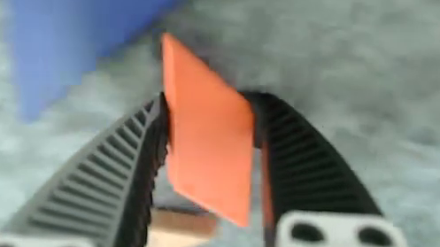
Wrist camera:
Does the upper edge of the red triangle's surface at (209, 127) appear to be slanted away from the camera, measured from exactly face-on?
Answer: No.
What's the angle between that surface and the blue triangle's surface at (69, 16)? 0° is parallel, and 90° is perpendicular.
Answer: 18 degrees.
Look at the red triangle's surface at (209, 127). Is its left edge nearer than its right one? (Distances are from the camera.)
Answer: Yes.
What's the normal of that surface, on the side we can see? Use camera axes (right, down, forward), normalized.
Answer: x=0.39, y=0.45, z=-0.80
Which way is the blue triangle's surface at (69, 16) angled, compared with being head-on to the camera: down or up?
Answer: Down.
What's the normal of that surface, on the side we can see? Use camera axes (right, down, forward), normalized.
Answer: x=0.11, y=0.60, z=-0.80
